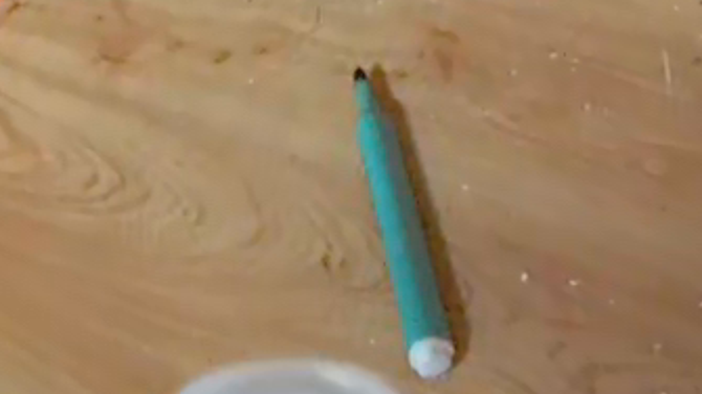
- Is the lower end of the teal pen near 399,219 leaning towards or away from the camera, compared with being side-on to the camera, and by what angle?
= 36 degrees towards
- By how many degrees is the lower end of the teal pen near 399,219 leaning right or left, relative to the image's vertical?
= 14 degrees right
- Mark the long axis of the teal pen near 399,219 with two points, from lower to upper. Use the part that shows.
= 437,377 and 363,67
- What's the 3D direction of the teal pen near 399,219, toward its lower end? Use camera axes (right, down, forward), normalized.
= (0.18, 0.78, -0.60)
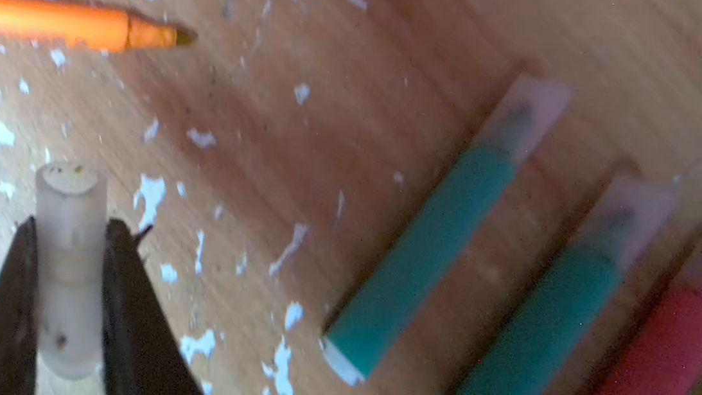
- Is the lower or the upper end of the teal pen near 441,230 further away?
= upper
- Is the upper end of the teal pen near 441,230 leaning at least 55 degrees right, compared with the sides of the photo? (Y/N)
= N
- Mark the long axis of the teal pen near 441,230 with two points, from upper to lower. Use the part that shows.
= 551,79 and 337,374
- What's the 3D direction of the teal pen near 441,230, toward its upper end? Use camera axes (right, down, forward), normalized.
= (0.60, -0.78, 0.19)
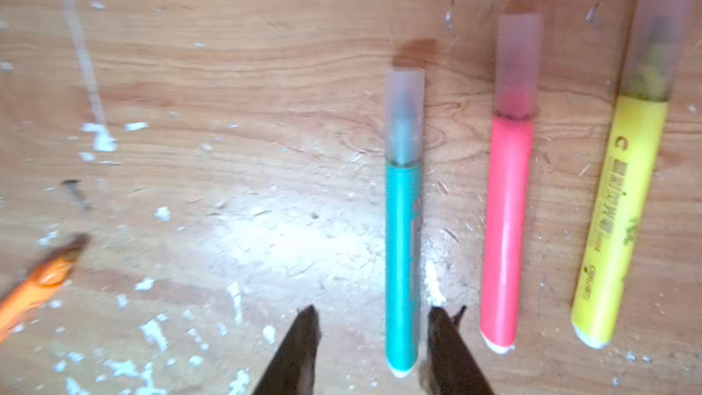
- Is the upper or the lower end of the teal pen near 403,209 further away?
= lower
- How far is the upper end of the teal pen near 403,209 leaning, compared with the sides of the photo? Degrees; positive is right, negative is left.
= 1
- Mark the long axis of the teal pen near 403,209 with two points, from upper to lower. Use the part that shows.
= 405,68 and 401,377
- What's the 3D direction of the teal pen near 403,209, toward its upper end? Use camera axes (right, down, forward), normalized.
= (-0.03, -0.91, -0.42)
